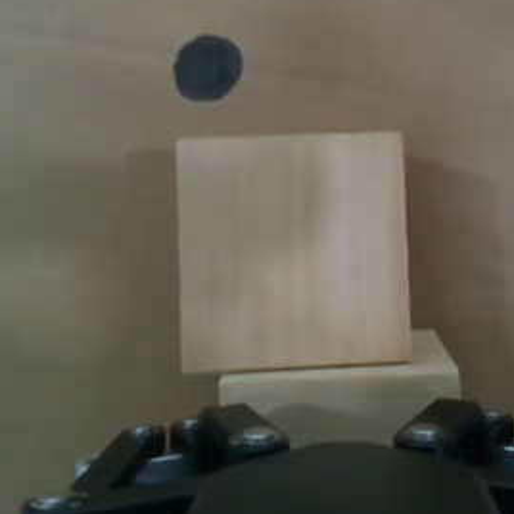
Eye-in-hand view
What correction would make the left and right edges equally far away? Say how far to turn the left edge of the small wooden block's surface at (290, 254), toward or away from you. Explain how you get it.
Normal (right, down, forward): [-0.07, -0.04, -1.00]
Result: turn it 2° toward me
